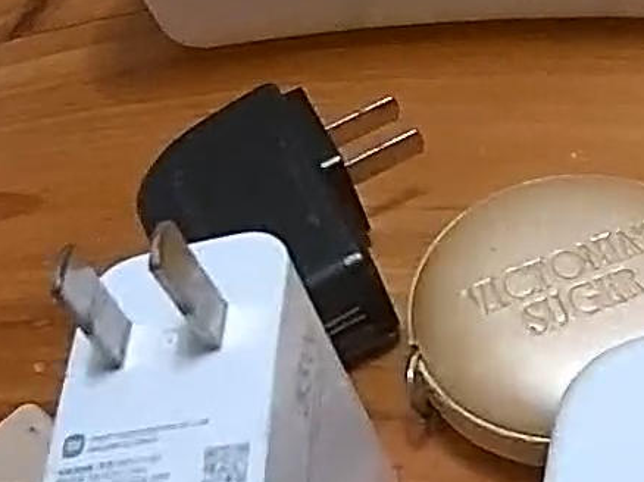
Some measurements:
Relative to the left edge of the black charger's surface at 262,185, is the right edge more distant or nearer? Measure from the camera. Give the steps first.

Normal (right, down, forward): [-0.31, -0.61, -0.73]
Result: Nearer

